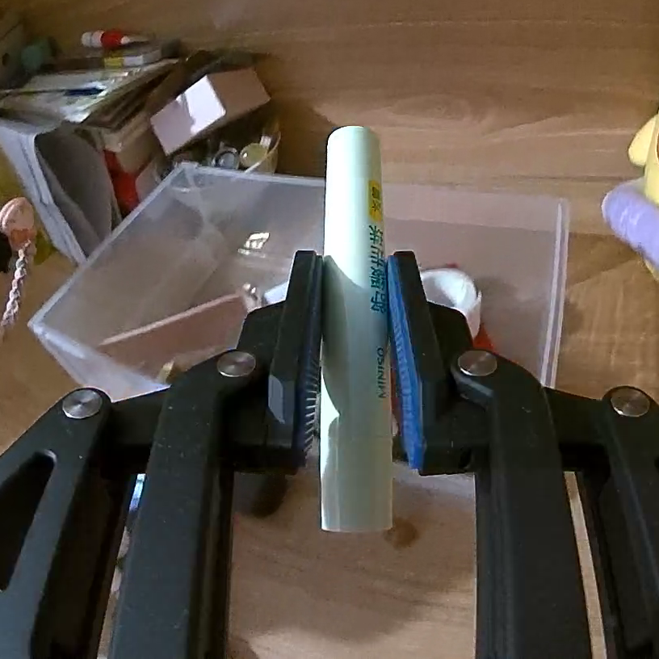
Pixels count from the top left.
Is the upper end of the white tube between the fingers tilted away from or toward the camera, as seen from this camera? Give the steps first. Ends: upper 354,127; lower 350,532
Axis, lower to upper (right, down, forward): (0.03, -0.97, 0.26)
Result: Away.
